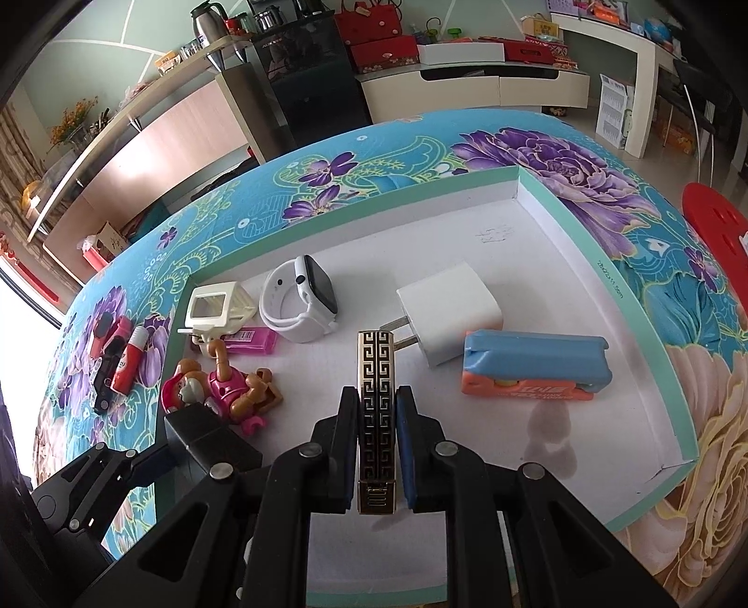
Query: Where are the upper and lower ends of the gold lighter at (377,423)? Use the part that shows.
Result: (377,330) and (377,514)
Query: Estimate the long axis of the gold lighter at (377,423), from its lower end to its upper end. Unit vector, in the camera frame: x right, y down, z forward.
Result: [0.00, -0.93, 0.36]
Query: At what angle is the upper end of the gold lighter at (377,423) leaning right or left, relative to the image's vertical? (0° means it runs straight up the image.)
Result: 0 degrees
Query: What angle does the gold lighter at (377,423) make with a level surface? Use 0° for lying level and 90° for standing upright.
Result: 13 degrees
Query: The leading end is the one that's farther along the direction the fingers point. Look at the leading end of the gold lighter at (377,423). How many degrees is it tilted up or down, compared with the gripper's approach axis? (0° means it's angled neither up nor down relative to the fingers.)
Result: 58 degrees up
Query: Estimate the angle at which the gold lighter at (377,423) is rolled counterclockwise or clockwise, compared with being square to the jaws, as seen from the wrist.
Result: 0 degrees
